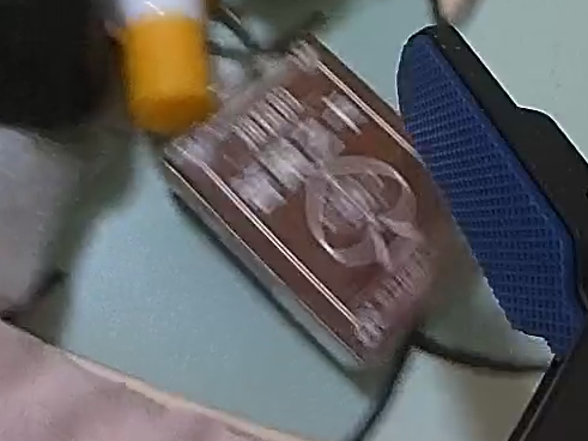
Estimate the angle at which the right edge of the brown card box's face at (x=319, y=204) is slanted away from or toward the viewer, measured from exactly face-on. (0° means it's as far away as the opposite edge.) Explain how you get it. Normal (right, down, forward): (0.12, -0.22, -0.97)
Result: Away from the viewer by 9°.
